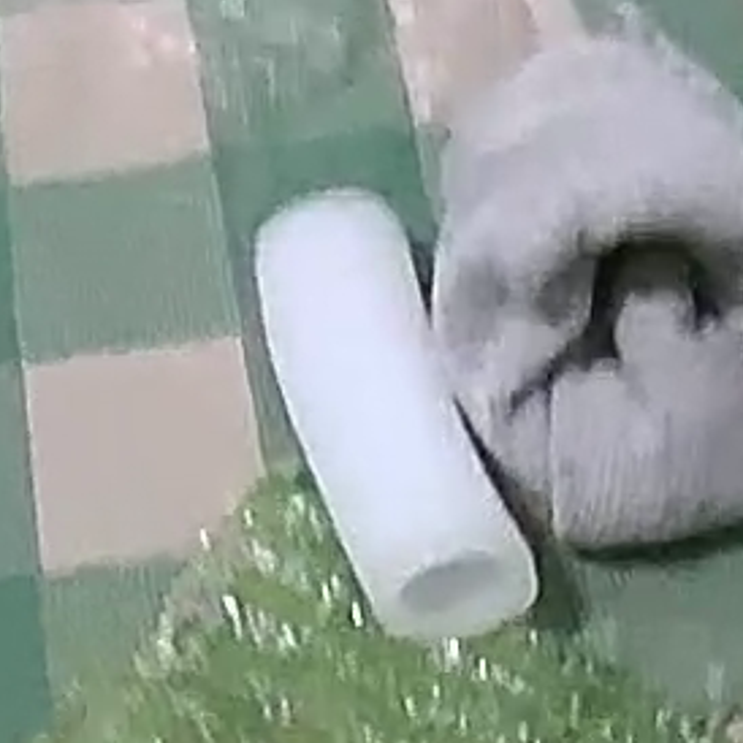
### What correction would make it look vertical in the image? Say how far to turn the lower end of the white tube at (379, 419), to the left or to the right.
turn it 20° left

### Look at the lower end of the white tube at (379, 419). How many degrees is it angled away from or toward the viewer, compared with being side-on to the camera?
41° toward

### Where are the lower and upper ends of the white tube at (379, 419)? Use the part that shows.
(457, 642) and (299, 198)

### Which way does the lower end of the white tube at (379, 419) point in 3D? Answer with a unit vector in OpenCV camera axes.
x=0.25, y=0.70, z=-0.67

